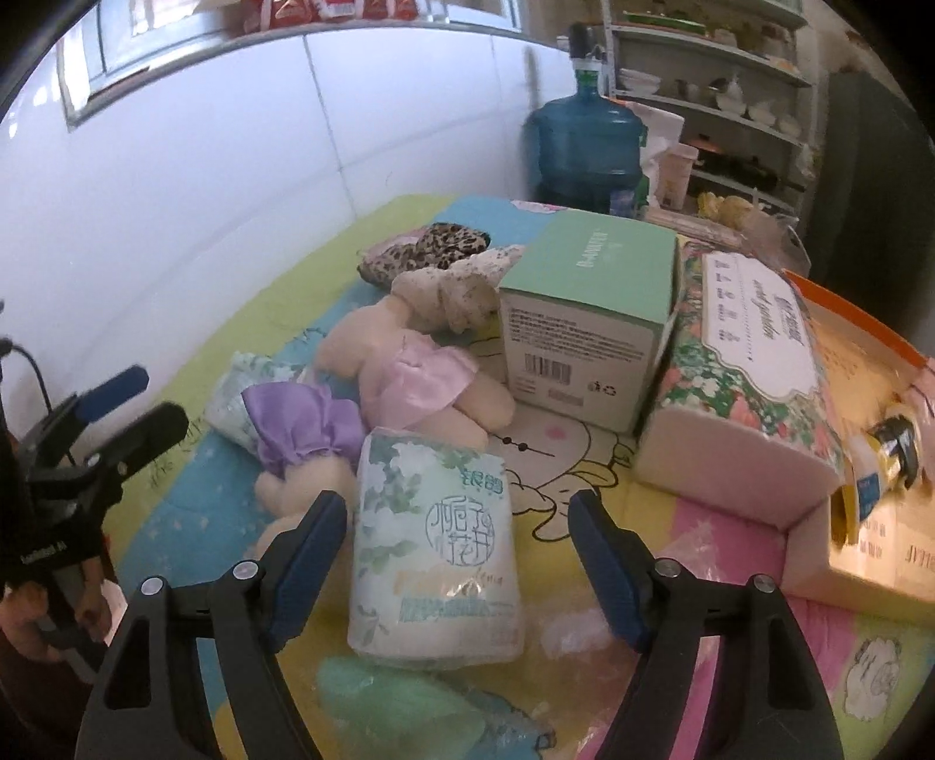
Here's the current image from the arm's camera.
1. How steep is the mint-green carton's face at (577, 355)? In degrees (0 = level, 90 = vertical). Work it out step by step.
Normal (right, down, forward): (-0.49, 0.65, -0.59)
Up: (-0.14, -0.67, -0.73)
Result: 86°
